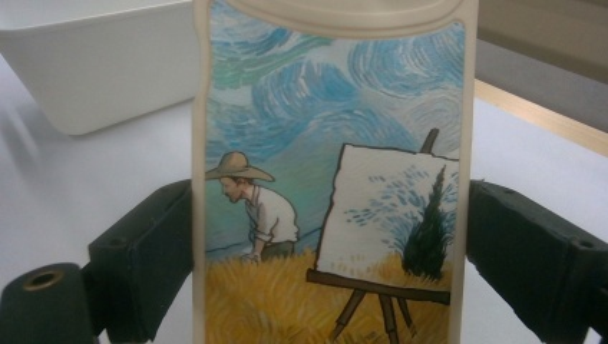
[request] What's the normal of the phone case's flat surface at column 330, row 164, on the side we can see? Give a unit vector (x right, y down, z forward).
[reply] x=0.03, y=0.02, z=-1.00
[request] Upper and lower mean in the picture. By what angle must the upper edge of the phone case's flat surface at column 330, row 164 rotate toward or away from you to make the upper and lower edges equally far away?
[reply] 0°.
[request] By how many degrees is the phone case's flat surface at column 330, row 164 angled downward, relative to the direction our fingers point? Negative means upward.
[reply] -17
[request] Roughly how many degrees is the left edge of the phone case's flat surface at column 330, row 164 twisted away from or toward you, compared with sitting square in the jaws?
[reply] 2° toward.
